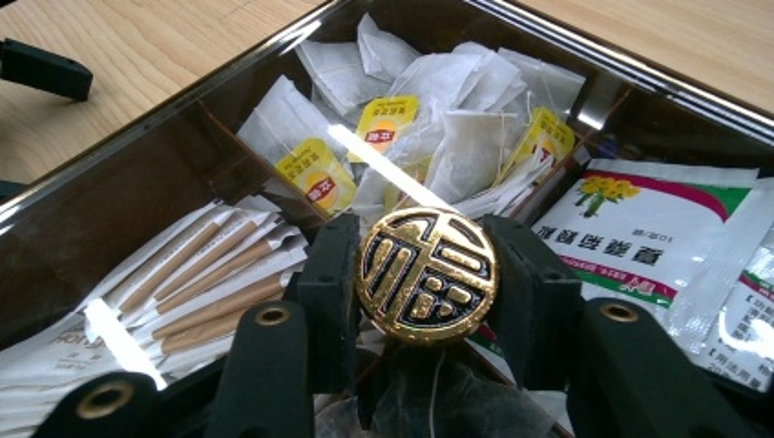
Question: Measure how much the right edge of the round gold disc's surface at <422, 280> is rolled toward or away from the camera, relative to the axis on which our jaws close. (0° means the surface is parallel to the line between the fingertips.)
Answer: Toward the camera by 7°.

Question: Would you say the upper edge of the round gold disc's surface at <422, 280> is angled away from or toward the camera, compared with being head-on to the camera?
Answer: Away from the camera.

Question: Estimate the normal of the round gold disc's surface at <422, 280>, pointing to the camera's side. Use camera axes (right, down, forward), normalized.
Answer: [-0.12, -0.47, -0.87]

